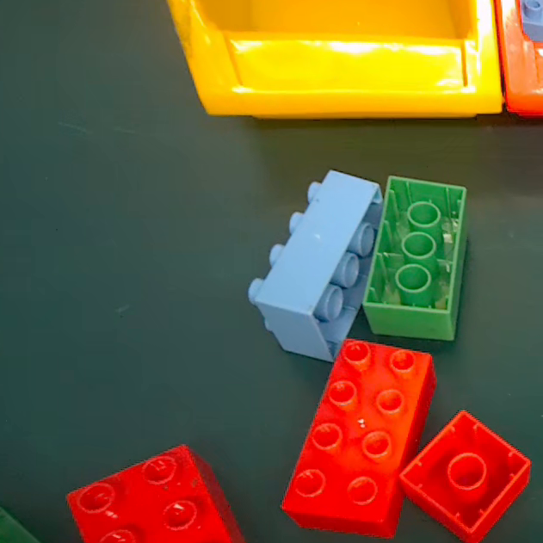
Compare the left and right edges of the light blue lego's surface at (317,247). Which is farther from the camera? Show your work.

Normal (right, down, forward): [-0.25, -0.54, -0.80]
Result: the left edge

